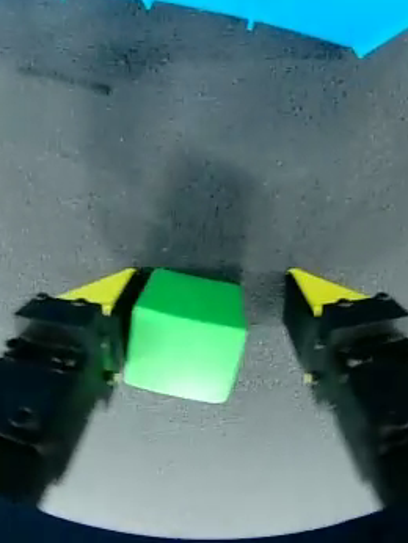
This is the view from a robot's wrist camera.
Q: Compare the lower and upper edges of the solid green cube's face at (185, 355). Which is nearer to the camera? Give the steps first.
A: Normal (right, down, forward): x=-0.09, y=0.35, z=-0.93
Result: upper
